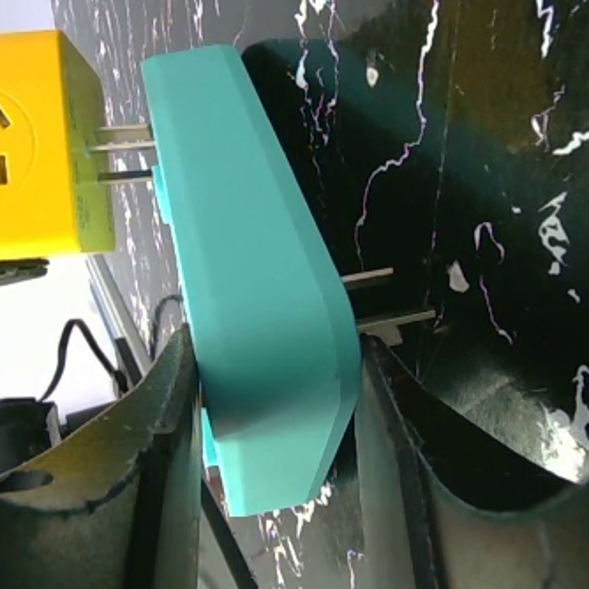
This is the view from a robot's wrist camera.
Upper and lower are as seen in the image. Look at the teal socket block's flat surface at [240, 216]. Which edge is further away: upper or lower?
the upper edge
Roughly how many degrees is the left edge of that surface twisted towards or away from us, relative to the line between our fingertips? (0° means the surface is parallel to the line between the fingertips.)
away from us by 2°
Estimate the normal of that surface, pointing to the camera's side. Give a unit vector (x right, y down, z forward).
(-0.05, -0.71, -0.70)
